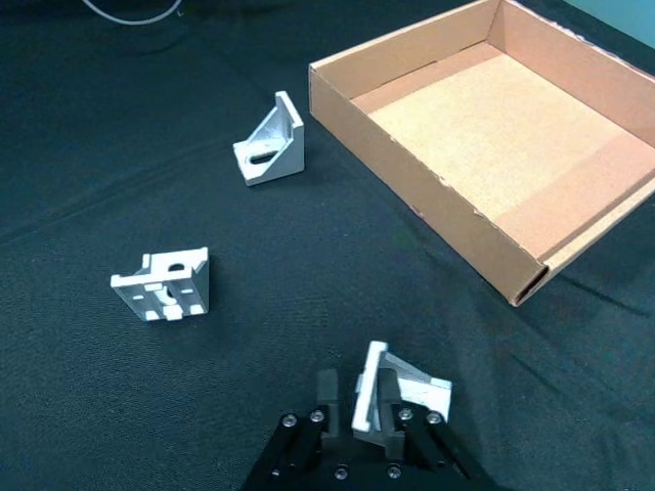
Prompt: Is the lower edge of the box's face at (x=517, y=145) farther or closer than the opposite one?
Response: Closer

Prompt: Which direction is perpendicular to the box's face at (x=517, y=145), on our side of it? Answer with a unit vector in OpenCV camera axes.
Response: (0.05, -0.55, -0.83)

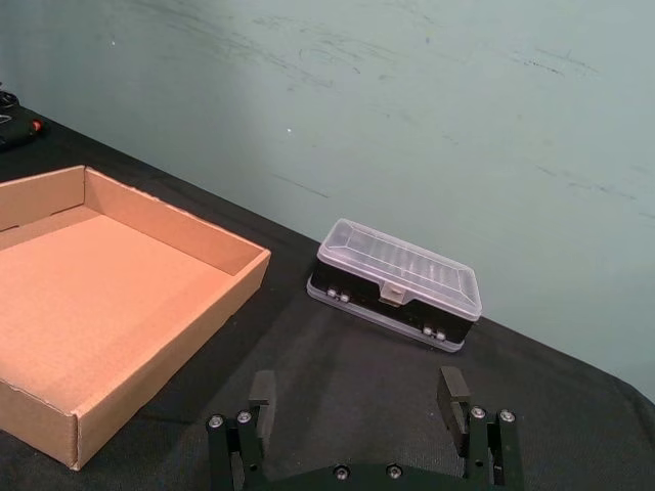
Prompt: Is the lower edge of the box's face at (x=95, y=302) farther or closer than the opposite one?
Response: Closer

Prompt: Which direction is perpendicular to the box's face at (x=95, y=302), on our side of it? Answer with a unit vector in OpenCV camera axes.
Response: (0.31, -0.84, -0.45)

